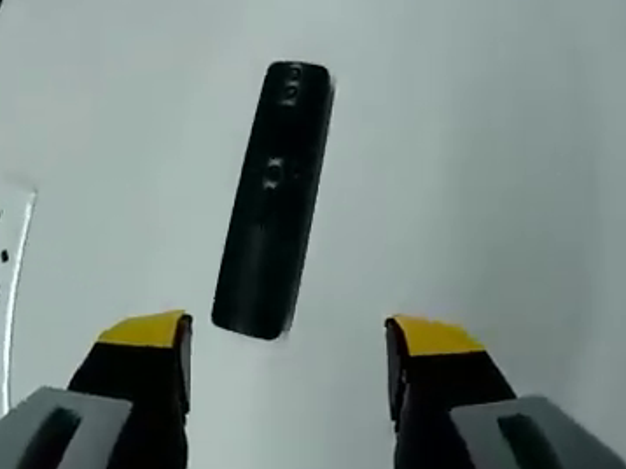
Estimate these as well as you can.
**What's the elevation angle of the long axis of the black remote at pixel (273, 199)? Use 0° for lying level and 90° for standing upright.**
1°

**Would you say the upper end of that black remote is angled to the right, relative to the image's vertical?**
yep

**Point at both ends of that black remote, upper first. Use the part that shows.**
(301, 62) and (245, 335)

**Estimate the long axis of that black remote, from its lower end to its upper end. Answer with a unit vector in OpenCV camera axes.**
x=0.18, y=-0.98, z=0.06

